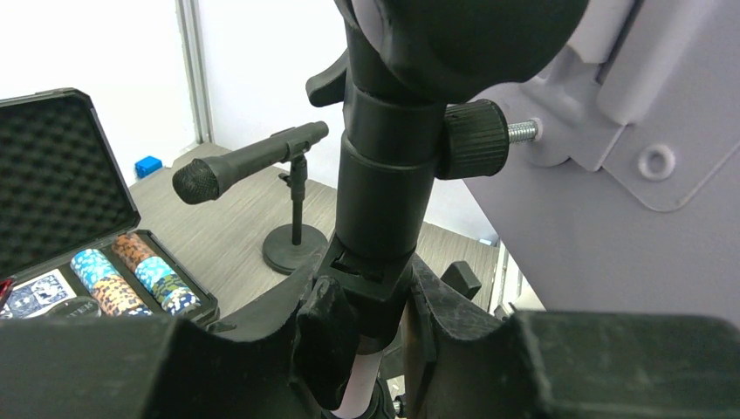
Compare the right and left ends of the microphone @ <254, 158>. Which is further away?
right

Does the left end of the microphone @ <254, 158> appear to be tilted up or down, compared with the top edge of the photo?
down

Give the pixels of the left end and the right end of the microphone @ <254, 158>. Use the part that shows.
<176, 192> and <327, 127>

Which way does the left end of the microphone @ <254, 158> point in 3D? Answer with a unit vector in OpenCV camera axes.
[-0.52, 0.42, -0.74]

